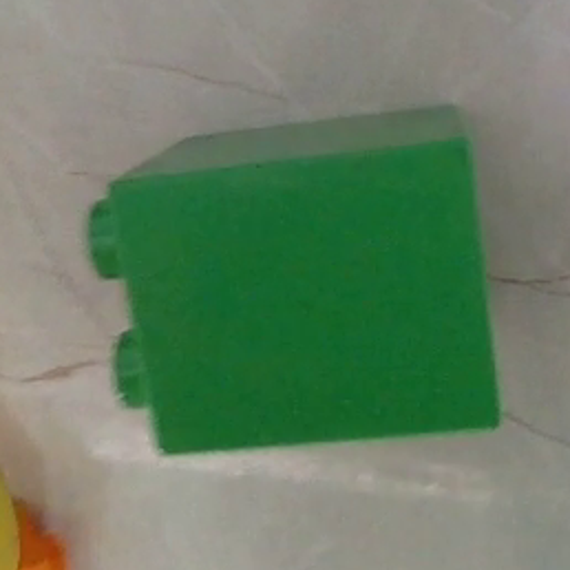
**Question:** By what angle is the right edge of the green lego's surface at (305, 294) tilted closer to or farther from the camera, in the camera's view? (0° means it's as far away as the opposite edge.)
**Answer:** closer by 7°

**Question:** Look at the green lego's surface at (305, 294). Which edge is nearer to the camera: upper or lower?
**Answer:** upper

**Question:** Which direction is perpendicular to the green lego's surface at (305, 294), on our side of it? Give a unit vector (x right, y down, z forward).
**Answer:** [-0.14, 0.31, -0.94]

